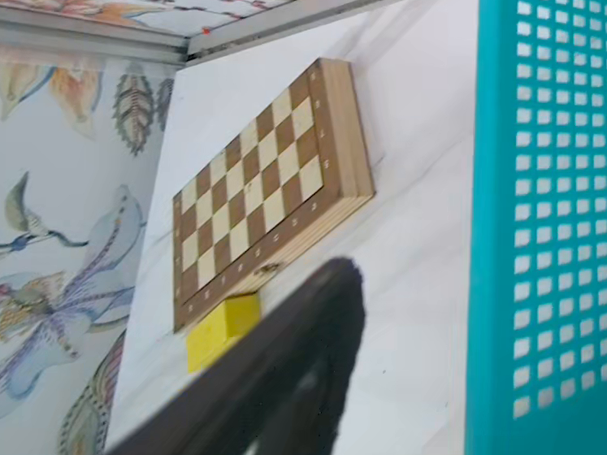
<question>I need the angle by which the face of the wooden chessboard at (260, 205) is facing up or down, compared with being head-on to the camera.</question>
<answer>3° up</answer>
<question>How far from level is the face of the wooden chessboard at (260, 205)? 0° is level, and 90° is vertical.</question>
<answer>1°</answer>
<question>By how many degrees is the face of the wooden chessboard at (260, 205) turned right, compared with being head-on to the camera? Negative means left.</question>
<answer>-61</answer>
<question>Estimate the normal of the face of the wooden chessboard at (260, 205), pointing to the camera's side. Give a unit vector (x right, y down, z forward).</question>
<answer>[-0.84, 0.01, -0.54]</answer>
